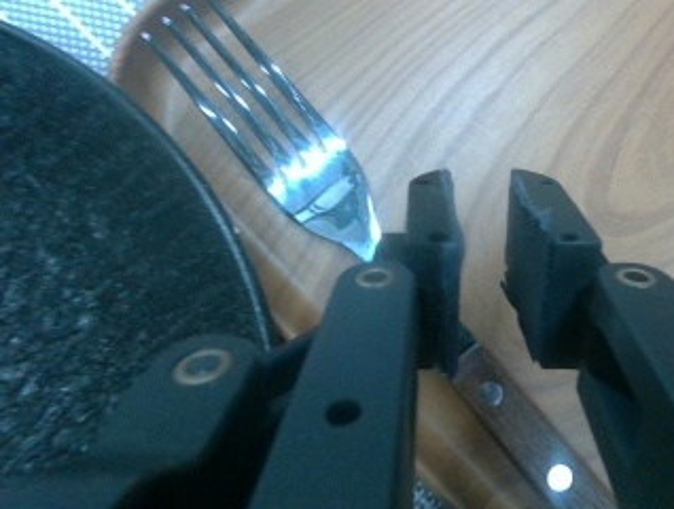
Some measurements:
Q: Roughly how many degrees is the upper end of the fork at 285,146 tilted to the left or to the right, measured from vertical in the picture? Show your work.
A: Ends: upper 174,9; lower 374,255
Result: 39 deg left
